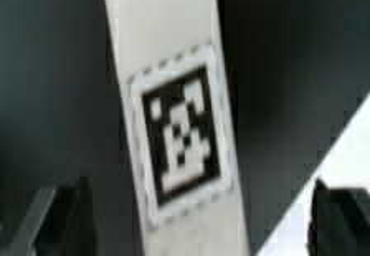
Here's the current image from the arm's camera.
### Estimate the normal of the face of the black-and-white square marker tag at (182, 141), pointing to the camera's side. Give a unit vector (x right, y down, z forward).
x=0.05, y=0.23, z=-0.97

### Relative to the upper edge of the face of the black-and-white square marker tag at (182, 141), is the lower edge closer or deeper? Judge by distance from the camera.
Deeper.

